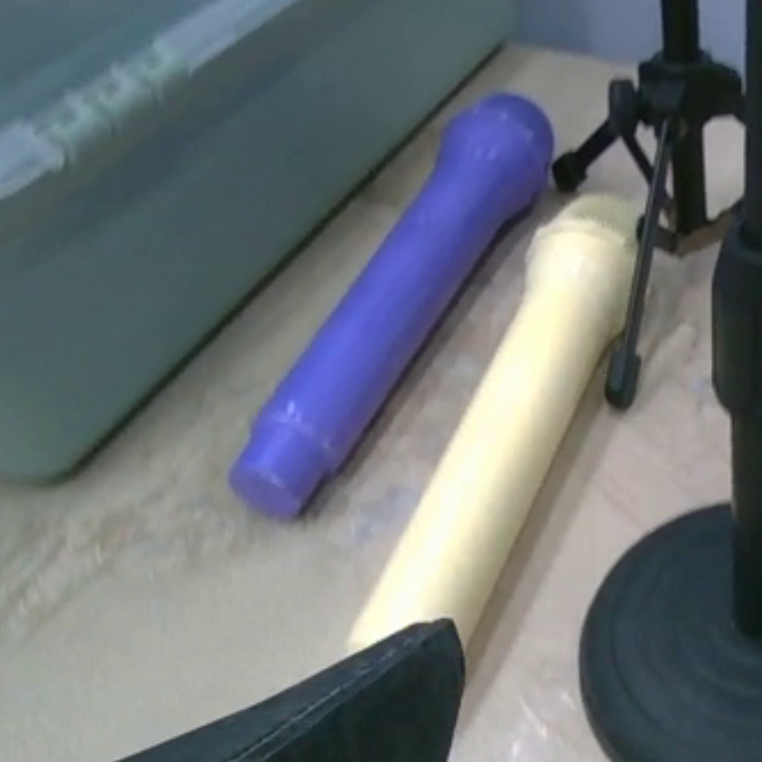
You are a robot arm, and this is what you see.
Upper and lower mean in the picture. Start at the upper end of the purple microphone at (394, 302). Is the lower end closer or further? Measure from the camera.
closer

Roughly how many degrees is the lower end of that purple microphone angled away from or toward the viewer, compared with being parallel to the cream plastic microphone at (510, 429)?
1° toward the viewer

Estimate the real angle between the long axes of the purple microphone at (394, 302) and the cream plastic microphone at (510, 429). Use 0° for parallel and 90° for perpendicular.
2°

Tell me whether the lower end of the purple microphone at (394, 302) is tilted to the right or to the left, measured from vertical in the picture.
to the left

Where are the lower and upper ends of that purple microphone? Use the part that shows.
(252, 506) and (533, 104)

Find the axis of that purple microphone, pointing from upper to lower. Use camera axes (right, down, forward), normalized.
(-0.43, 0.69, -0.58)

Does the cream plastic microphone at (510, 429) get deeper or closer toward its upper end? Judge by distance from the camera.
deeper

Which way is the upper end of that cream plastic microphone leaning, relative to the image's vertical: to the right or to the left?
to the right

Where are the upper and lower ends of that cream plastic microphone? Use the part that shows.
(620, 197) and (397, 668)

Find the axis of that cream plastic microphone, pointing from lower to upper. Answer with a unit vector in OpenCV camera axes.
(0.41, -0.71, 0.56)

